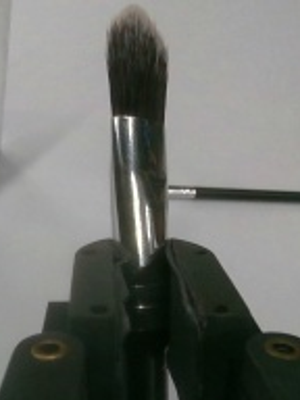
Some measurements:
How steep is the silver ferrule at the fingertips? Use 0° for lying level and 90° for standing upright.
41°
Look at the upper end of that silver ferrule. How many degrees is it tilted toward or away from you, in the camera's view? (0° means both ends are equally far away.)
0°
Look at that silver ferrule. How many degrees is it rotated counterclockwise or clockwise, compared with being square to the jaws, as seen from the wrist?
CCW by 2°
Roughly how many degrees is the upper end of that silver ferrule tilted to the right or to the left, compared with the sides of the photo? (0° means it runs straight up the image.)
left by 1°
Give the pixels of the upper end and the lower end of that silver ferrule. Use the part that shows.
(139, 116) and (143, 265)
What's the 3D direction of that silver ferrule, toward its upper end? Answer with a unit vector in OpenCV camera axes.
[-0.03, -1.00, -0.02]
